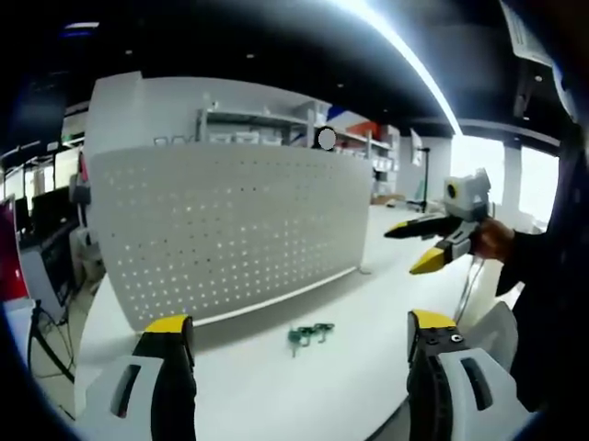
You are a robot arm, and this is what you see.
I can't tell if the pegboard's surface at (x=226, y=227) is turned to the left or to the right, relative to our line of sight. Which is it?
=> right
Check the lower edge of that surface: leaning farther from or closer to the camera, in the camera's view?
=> farther
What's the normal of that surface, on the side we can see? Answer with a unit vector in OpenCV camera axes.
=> (0.57, 0.23, -0.79)
